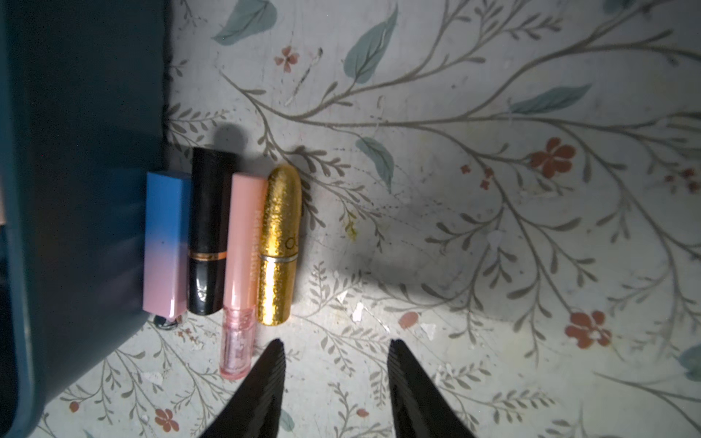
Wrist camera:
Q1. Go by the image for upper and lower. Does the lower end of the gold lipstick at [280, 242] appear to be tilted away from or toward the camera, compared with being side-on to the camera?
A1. away

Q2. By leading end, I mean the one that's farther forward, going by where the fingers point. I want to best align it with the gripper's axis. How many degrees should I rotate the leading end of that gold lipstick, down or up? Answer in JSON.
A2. {"turn": "down", "degrees": 72}

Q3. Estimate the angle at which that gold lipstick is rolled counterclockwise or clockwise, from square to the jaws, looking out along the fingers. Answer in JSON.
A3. {"direction": "clockwise", "degrees": 6}

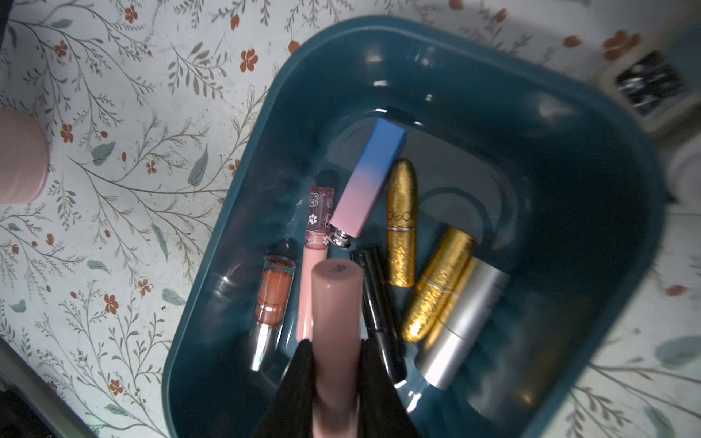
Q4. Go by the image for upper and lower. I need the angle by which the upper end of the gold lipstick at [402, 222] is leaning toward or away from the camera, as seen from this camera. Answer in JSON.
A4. {"direction": "toward", "degrees": 5}

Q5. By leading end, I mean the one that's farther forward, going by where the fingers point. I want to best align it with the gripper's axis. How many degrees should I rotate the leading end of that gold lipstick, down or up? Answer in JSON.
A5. {"turn": "down", "degrees": 67}

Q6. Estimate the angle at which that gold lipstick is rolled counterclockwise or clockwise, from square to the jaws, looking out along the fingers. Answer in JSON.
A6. {"direction": "counterclockwise", "degrees": 1}

